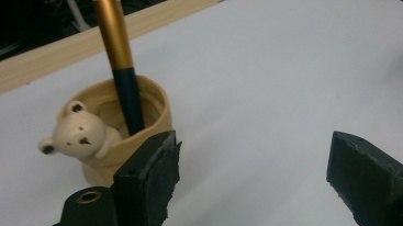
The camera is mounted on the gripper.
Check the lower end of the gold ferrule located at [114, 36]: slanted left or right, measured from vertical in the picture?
right
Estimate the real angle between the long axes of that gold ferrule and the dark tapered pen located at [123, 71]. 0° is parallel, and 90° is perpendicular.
1 degree
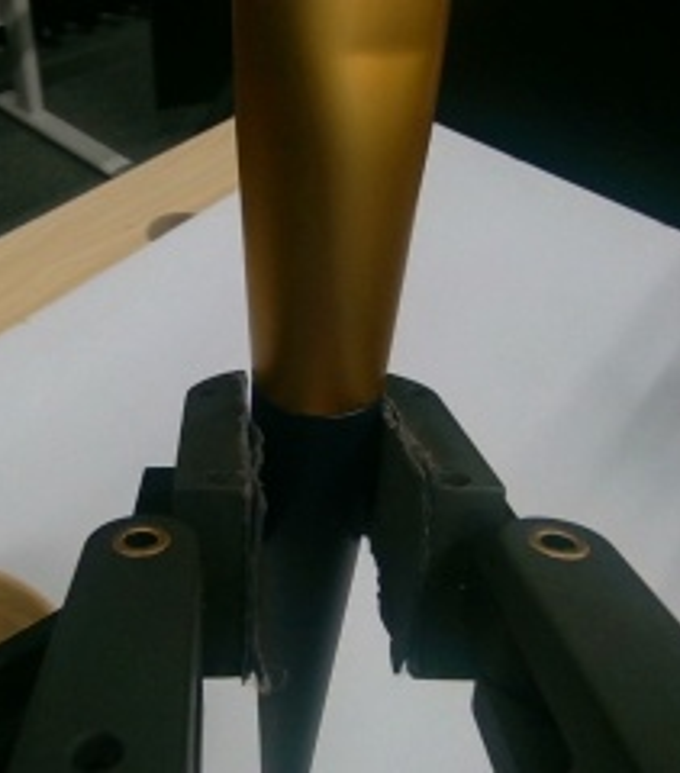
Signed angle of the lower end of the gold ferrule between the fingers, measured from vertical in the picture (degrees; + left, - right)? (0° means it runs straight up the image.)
4
